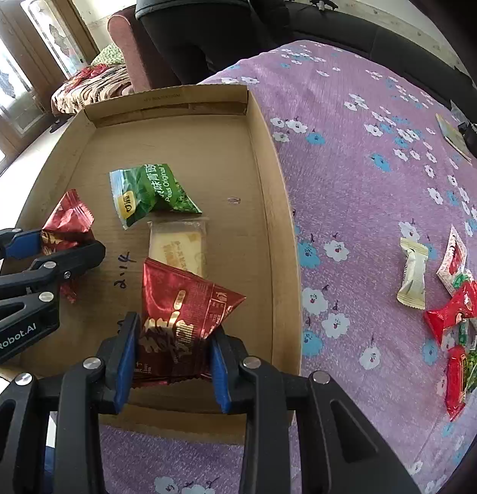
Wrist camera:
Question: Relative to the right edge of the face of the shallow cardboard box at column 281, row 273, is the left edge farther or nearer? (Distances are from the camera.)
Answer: Farther

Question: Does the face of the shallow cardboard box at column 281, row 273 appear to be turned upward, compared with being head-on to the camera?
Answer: Yes

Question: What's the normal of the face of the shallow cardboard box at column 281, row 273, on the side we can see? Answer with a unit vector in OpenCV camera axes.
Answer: x=-0.97, y=-0.09, z=-0.21

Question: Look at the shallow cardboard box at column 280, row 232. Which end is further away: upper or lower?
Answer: Upper

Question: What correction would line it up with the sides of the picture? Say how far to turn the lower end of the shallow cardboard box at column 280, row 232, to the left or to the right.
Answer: Turn it 8° left

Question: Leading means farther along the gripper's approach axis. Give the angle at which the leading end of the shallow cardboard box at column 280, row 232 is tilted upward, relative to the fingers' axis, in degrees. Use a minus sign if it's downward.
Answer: 52

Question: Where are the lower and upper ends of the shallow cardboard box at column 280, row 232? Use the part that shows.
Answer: column 285, row 374 and column 247, row 93

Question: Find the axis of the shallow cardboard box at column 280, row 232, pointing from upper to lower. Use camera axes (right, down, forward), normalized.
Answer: x=0.02, y=0.89, z=-0.45

